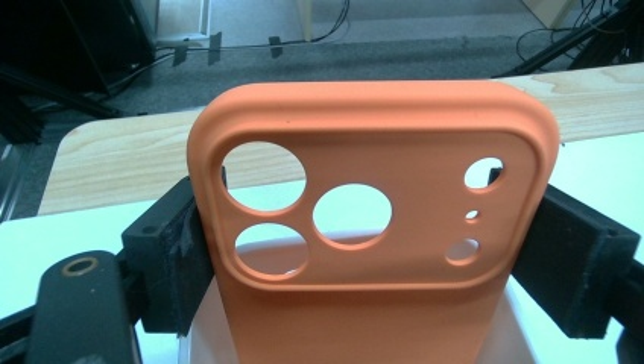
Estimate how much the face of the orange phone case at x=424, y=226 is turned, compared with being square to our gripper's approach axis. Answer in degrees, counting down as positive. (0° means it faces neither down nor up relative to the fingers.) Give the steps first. Normal (right, down, forward): [-0.01, 0.49, -0.87]
Fingers: [0.00, -0.30, 0.95]
Result: 12
